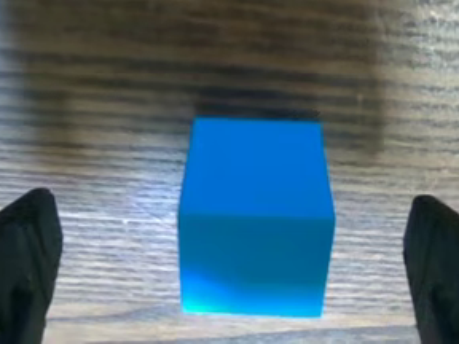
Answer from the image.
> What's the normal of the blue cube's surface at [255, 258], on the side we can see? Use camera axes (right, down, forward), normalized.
[-0.03, 0.63, -0.78]
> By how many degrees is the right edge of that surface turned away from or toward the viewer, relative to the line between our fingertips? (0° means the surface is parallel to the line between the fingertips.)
1 deg toward
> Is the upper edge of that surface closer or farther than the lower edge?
Closer
